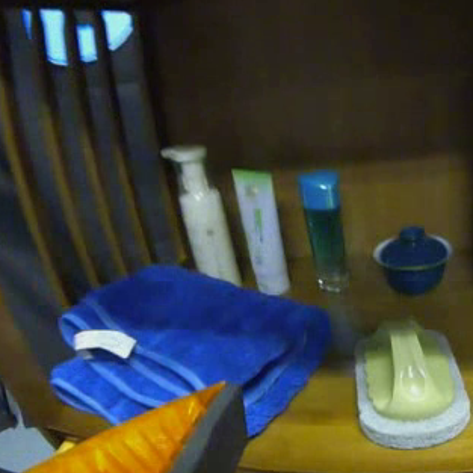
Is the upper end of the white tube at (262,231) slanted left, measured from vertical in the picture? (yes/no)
Yes.
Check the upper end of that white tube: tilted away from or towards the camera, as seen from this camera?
Towards the camera.
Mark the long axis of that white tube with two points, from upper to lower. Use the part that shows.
(250,167) and (275,295)
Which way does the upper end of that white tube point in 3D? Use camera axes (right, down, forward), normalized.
[-0.17, -0.94, -0.29]
